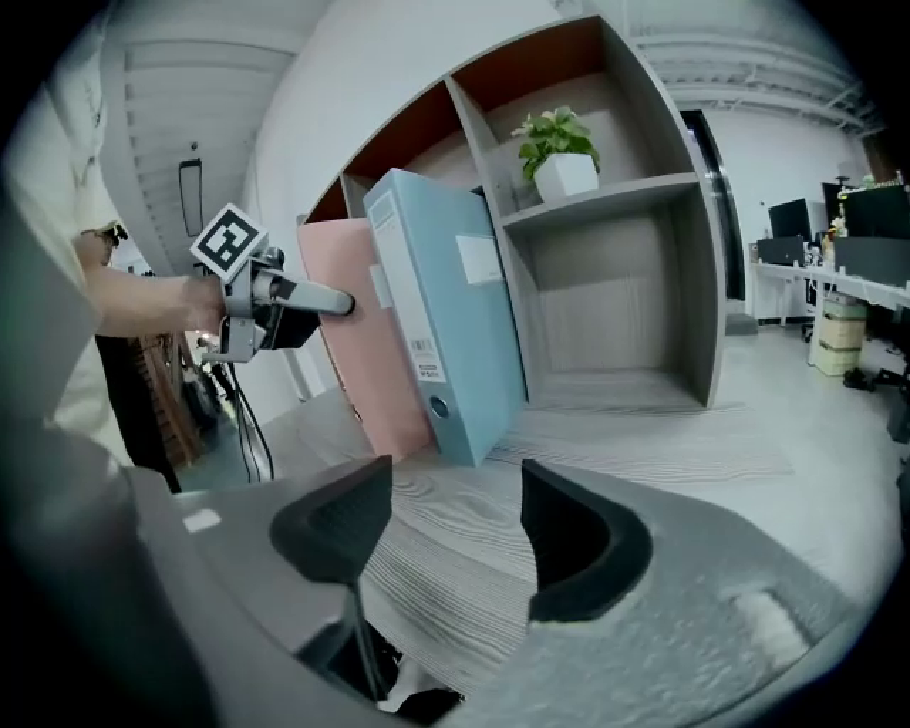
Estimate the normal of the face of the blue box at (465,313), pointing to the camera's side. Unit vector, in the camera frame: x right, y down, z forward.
(0.72, 0.02, -0.69)
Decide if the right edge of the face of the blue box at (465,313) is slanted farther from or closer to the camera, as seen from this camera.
Farther
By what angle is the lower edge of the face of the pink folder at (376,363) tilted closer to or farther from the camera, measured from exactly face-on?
Farther by 6 deg
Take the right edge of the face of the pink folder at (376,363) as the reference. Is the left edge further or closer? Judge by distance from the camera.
Closer
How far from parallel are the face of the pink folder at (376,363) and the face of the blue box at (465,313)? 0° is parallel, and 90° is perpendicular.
14 deg
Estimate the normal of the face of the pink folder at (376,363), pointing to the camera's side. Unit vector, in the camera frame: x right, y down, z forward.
(0.54, 0.11, -0.83)
